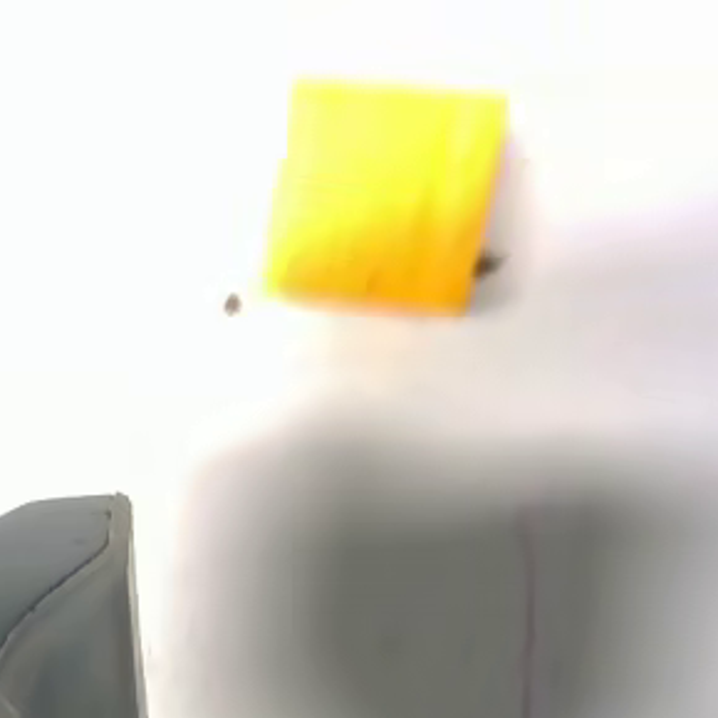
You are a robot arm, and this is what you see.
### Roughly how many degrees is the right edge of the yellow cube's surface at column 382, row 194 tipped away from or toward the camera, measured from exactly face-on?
Away by 6°.

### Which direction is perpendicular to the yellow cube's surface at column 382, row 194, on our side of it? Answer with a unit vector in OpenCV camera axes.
[0.09, 0.02, -1.00]

